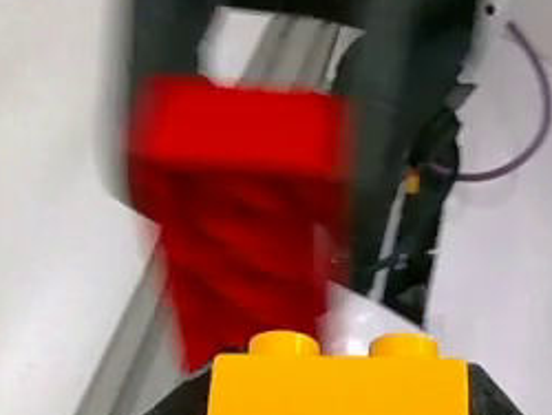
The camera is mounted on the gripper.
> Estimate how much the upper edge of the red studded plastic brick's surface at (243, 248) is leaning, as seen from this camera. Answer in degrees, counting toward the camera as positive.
44
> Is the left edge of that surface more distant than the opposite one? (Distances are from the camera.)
yes
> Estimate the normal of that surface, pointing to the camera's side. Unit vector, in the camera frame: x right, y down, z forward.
[-0.13, 0.66, -0.74]
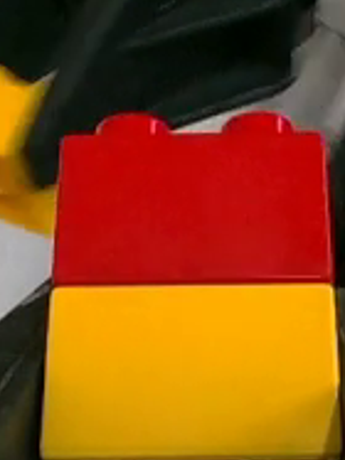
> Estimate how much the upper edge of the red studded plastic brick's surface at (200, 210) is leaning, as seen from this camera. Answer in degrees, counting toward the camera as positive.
-27
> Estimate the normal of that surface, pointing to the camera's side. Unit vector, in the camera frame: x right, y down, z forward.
[-0.08, -0.44, -0.89]
